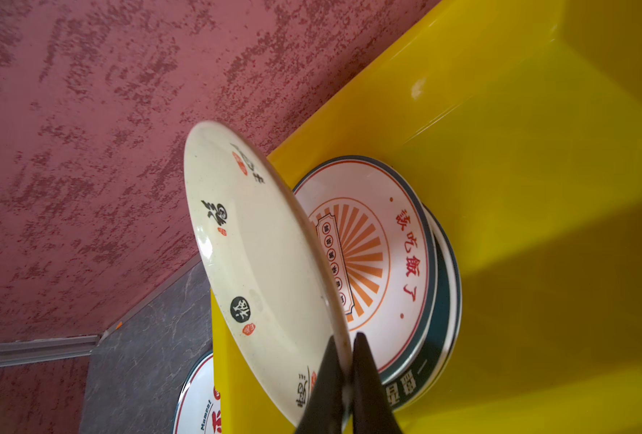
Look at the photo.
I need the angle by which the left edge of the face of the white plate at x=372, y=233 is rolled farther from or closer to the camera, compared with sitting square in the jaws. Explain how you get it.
Normal (right, down, forward): x=-0.71, y=-0.03, z=-0.70
Line between the fingertips: x=1.00, y=0.00, z=-0.08
Result: farther by 41 deg

